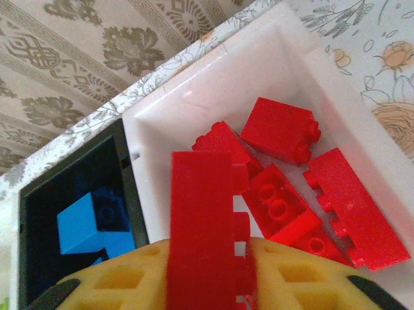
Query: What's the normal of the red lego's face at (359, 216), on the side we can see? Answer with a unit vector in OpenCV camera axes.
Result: x=-0.50, y=-0.23, z=-0.84
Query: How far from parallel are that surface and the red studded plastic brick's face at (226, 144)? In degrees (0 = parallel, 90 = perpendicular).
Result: 8 deg
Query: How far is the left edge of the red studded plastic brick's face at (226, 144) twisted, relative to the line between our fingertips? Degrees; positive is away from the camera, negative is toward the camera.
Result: 22
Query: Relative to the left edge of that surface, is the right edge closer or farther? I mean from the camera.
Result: closer
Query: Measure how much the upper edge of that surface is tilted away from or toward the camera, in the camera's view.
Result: 21 deg away from the camera
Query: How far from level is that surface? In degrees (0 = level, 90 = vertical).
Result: 6 deg
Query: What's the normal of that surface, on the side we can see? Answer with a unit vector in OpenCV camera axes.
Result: x=-0.39, y=-0.30, z=-0.87
